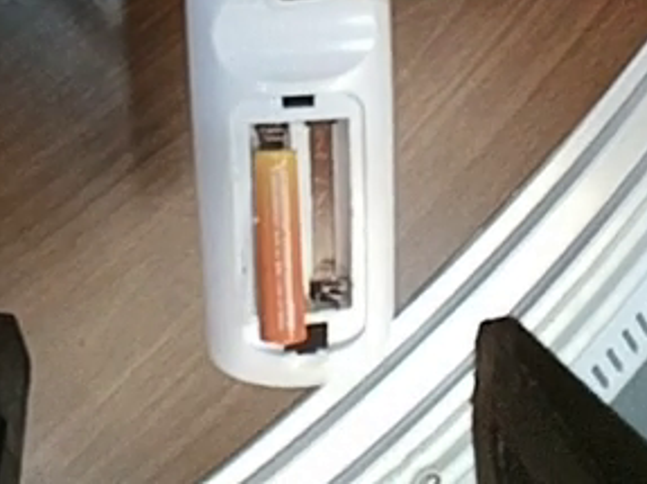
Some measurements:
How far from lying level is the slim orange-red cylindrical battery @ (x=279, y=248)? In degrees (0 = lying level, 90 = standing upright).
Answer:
1 degree
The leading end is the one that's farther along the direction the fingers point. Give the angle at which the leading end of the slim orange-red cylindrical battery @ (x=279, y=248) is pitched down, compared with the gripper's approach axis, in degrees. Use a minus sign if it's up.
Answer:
-59
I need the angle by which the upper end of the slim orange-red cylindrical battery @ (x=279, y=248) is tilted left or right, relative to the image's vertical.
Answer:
left by 2 degrees
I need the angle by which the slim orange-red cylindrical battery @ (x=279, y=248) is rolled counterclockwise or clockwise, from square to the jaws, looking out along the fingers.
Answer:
counterclockwise by 3 degrees
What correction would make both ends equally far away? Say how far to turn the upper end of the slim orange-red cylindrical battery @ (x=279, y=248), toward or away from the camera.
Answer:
turn it away from the camera by 15 degrees
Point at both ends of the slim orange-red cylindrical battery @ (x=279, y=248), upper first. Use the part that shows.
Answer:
(x=275, y=150) and (x=283, y=345)
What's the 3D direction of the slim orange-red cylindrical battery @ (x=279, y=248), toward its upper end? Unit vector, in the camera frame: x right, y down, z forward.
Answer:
[-0.04, -0.97, -0.25]
